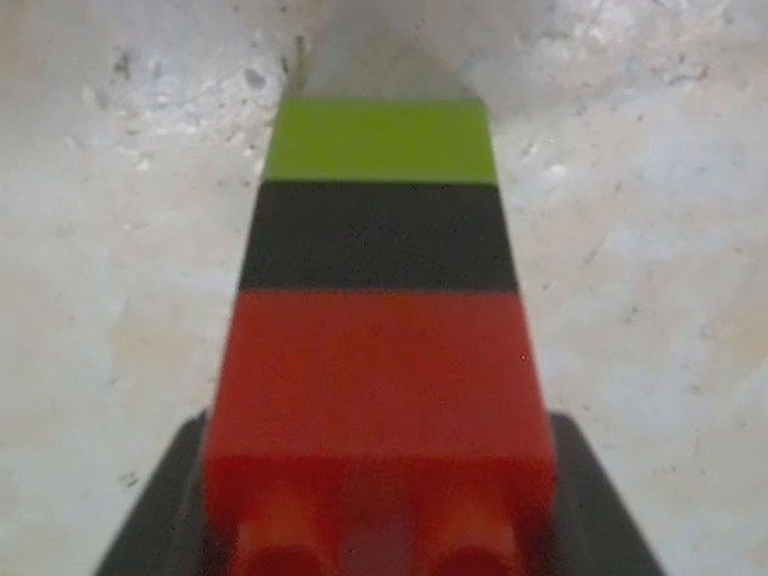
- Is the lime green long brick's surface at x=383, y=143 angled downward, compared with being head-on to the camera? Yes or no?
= no
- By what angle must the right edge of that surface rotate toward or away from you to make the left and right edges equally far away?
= turn it 3 degrees toward me
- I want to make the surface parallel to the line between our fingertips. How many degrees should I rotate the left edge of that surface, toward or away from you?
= turn it 1 degree away from me
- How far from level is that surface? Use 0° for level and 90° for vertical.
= 81 degrees
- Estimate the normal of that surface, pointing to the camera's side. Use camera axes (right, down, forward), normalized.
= (0.02, -0.83, -0.56)
